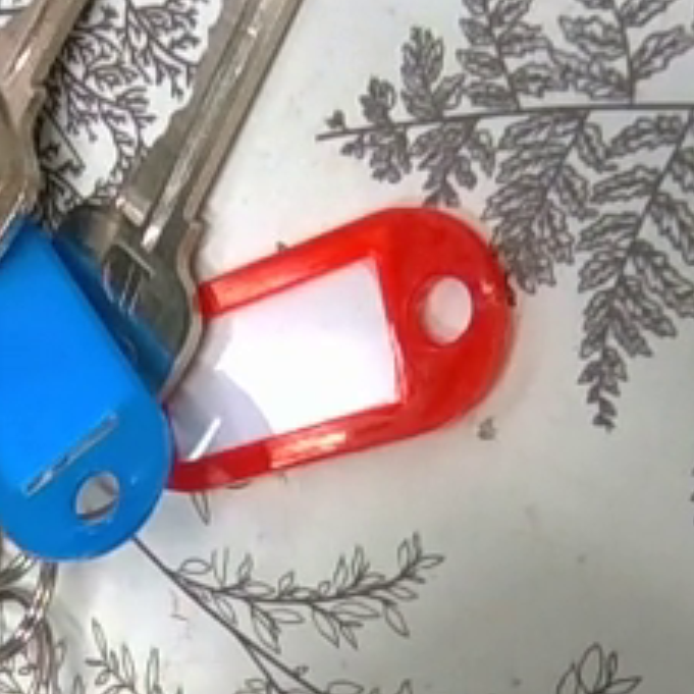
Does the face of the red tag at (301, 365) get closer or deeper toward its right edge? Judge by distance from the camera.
closer
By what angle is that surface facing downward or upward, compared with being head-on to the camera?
downward by 4 deg
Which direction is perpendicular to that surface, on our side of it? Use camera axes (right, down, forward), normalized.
x=-0.46, y=0.05, z=-0.88
